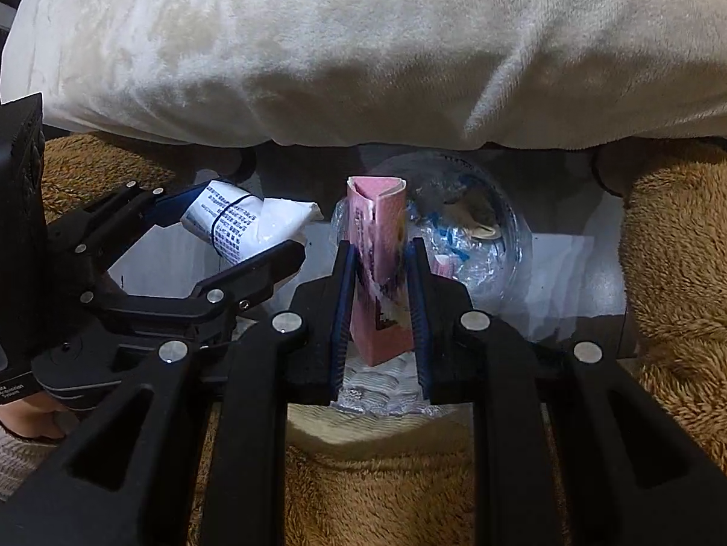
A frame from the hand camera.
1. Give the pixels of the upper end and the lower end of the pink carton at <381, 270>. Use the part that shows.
<377, 175> and <385, 364>
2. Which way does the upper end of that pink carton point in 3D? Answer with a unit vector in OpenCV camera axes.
(-0.05, -0.94, -0.34)
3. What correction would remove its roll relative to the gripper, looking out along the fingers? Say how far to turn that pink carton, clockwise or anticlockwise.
Turn it clockwise by 3 deg.
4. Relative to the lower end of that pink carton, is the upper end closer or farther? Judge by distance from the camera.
Closer.
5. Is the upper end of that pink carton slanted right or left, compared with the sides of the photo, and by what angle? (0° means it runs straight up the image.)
Left by 3 deg.
